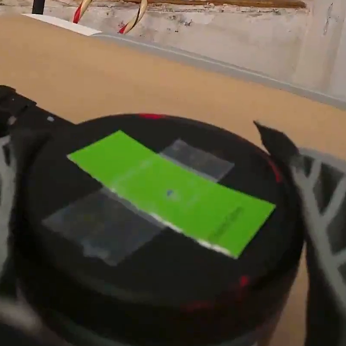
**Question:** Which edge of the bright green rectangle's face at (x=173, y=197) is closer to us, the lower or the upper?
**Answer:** lower

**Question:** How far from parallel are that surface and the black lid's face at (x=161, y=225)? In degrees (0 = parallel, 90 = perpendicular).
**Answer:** 1 degree

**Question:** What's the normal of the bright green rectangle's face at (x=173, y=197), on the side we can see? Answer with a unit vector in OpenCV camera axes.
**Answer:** (0.07, -0.71, -0.70)

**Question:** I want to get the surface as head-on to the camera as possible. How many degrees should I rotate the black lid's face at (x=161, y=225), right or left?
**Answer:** turn it left by 4 degrees

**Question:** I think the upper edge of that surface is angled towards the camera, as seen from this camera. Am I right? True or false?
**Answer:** false

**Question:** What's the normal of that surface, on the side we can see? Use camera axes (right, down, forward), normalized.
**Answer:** (0.07, -0.70, -0.71)

